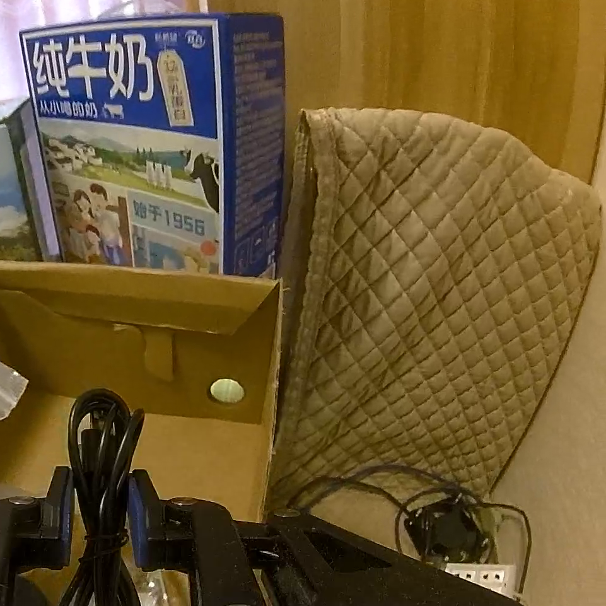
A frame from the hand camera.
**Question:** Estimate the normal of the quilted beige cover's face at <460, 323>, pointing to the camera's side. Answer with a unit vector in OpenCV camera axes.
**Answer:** [0.19, 0.45, -0.87]

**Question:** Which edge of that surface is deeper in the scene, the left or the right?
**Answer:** Right.

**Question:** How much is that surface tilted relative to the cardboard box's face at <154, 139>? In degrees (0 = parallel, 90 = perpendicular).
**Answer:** 36°.

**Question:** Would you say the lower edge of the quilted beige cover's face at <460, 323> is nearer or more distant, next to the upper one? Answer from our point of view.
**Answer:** More distant.

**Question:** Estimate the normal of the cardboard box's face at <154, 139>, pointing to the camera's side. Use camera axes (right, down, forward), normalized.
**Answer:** [-0.42, 0.46, -0.78]

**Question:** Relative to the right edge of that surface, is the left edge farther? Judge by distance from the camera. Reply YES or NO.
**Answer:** YES

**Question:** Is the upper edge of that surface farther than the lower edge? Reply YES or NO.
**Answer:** NO

